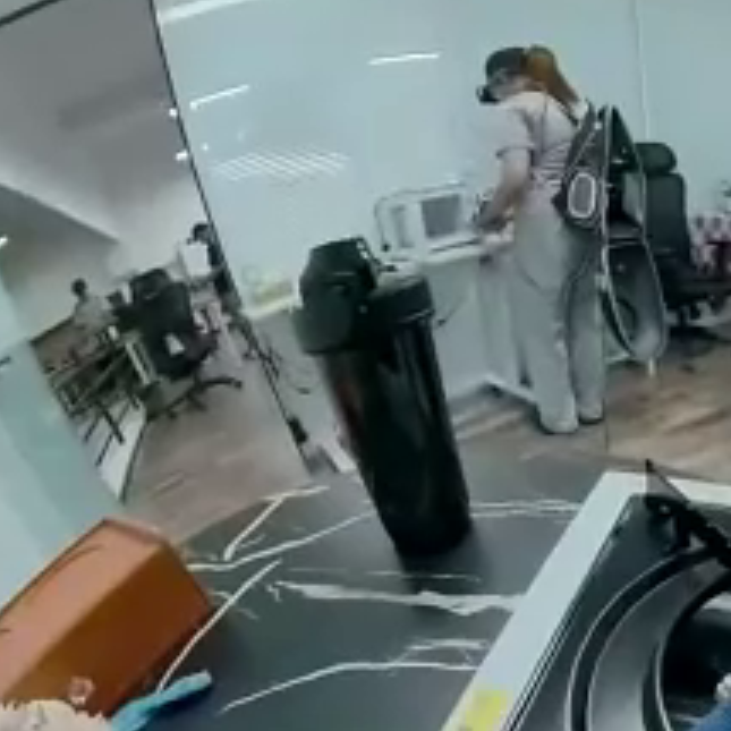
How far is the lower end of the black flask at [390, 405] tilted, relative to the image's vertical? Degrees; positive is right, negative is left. 17
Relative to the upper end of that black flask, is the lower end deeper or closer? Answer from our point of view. Deeper.
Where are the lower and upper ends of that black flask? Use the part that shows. [440, 558] and [342, 238]
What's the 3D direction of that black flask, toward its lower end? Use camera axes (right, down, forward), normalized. (0.28, 0.91, 0.31)
